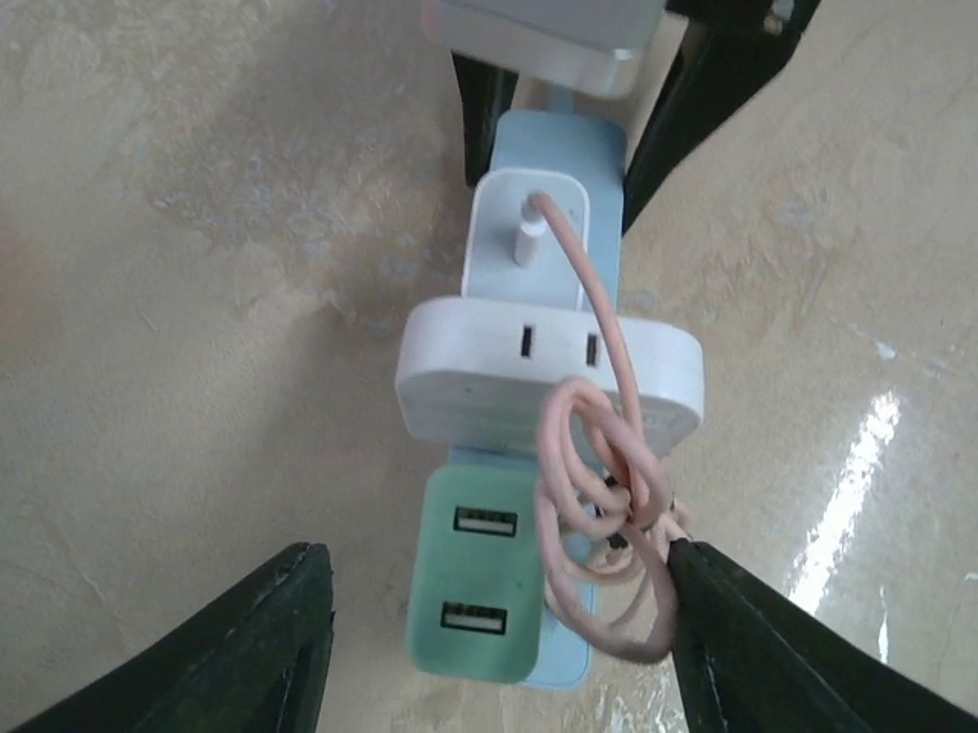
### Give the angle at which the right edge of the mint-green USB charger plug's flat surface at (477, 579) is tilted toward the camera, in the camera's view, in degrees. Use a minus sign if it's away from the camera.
1

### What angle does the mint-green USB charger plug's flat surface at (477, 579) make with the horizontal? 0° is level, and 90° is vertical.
3 degrees.

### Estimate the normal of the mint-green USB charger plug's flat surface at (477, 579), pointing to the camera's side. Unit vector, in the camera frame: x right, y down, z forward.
[0.00, -0.23, -0.97]

